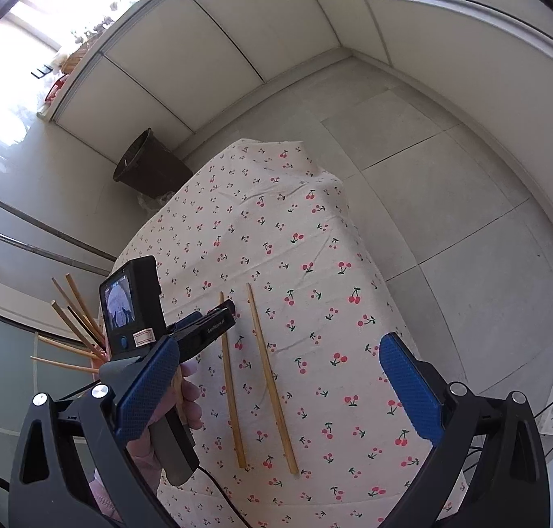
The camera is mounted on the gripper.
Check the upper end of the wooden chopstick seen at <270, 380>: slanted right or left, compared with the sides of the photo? left
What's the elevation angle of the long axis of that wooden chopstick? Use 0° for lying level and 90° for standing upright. 1 degree
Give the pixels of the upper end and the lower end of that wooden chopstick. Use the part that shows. <248, 283> and <295, 474>
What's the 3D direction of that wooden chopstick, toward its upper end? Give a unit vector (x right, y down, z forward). (-0.23, -0.83, 0.51)
